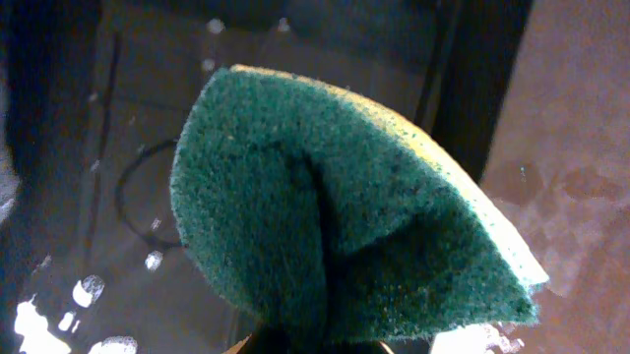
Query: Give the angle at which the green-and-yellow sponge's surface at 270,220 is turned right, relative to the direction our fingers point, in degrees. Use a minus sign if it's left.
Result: -15
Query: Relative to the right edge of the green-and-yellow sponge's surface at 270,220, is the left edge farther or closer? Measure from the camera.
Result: farther
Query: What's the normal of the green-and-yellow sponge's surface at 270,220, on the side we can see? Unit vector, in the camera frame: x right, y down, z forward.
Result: [-0.23, -0.03, -0.97]
